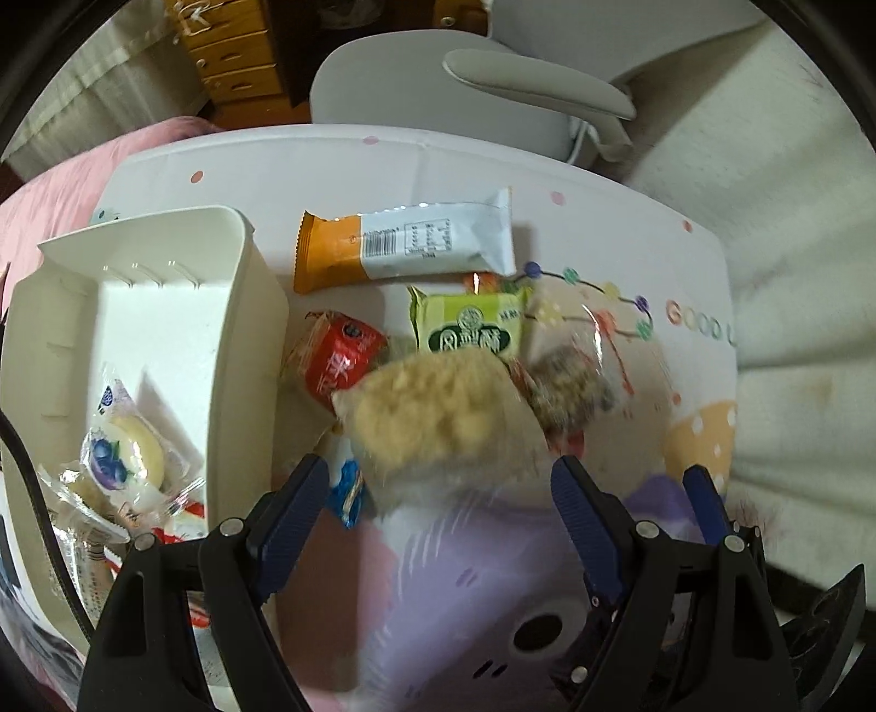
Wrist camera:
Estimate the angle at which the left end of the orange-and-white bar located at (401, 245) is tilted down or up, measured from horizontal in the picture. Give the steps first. Ends: left (290, 264); right (513, 235)
Result: Down by 7 deg.
